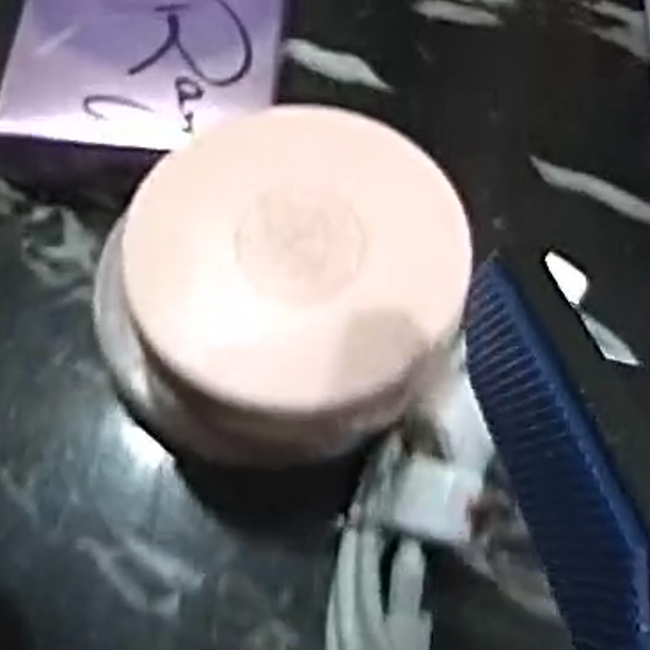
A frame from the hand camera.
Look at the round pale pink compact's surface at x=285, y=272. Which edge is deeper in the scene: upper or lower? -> The upper edge
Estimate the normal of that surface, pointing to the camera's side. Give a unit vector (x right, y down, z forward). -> [0.01, -0.42, -0.91]
